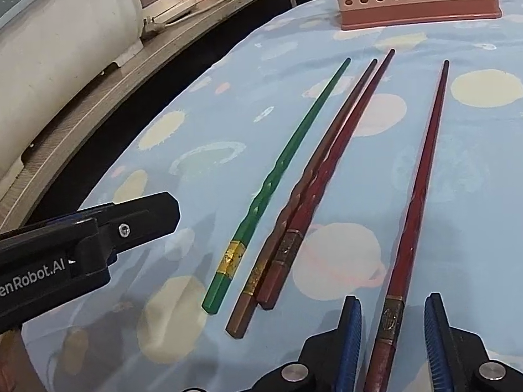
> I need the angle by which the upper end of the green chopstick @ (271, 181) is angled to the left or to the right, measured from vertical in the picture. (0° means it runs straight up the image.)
to the right by 29°
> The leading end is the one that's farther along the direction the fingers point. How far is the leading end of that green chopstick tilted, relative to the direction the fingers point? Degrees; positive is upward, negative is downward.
38
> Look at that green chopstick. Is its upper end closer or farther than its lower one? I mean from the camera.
farther
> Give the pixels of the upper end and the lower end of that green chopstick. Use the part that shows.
(349, 58) and (207, 313)
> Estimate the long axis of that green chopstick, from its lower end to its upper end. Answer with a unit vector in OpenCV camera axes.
(0.41, -0.74, 0.54)
